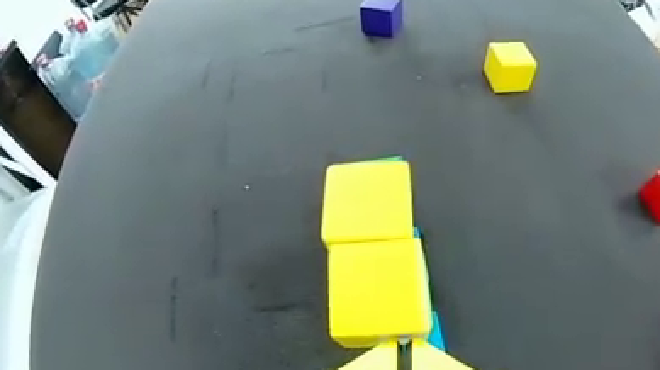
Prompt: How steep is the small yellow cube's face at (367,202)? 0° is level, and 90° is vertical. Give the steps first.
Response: Normal (right, down, forward): (-0.19, -0.52, -0.83)
Up: (-0.18, -0.52, -0.83)
Result: 1 deg

